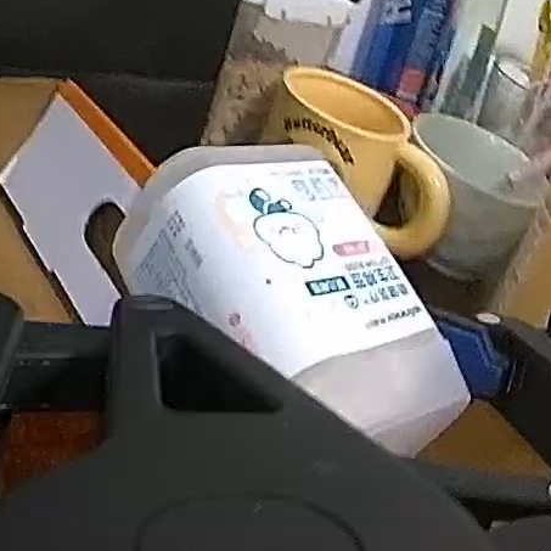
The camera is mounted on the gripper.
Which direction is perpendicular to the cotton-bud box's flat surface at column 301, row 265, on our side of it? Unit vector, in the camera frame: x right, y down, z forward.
(0.53, -0.63, -0.57)
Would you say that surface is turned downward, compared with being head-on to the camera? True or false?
false
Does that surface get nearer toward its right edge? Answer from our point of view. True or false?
false
